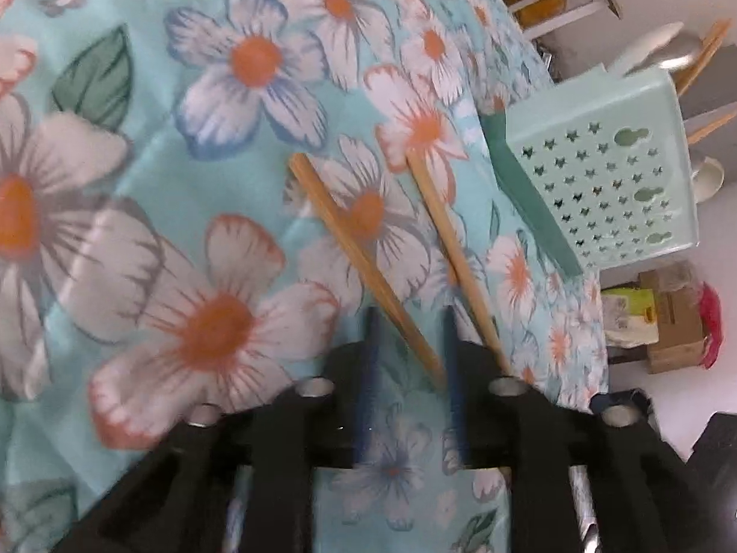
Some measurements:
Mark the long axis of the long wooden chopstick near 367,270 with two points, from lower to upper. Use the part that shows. 446,382 and 293,154
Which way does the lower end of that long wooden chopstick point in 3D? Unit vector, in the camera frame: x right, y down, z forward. (0.52, 0.77, 0.38)
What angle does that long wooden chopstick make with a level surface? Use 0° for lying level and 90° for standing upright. 1°
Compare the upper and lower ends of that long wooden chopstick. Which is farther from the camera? lower
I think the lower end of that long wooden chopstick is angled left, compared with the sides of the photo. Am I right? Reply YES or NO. NO
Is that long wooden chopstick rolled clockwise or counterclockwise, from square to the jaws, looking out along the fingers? counterclockwise
